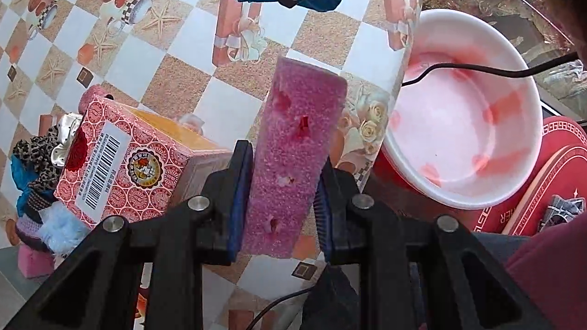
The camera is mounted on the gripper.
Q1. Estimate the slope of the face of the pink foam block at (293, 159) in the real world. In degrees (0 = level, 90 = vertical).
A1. 19°

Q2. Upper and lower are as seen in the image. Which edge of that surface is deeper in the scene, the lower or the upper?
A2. lower

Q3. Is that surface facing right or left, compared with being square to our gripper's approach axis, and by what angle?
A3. 3° right

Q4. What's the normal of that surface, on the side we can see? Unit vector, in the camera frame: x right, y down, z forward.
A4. (0.11, 0.38, -0.92)

